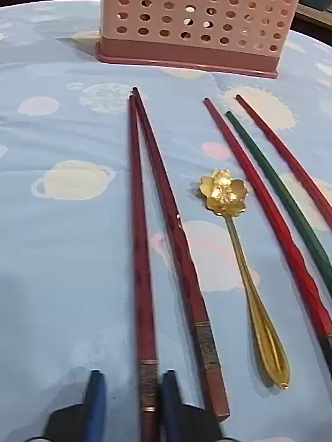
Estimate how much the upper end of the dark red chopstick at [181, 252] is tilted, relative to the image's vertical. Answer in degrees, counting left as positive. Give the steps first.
Ends: upper [133, 87]; lower [220, 420]
Result: 15
